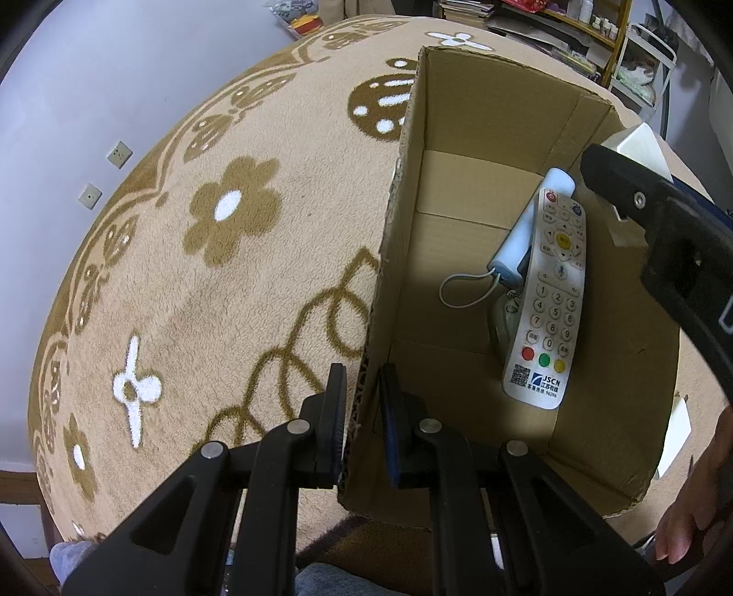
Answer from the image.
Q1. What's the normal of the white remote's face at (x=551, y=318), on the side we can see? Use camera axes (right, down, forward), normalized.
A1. x=-0.08, y=-0.27, z=-0.96

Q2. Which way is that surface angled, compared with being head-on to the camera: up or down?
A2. up

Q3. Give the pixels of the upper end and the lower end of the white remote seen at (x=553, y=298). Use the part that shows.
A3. (x=561, y=189) and (x=528, y=404)

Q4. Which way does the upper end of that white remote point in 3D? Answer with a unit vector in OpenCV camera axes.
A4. x=0.37, y=-0.90, z=0.22

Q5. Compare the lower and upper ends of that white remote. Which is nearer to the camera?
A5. the lower end

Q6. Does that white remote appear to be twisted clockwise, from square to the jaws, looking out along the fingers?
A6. yep

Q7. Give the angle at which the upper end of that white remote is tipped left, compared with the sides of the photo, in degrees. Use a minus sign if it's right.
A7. -9

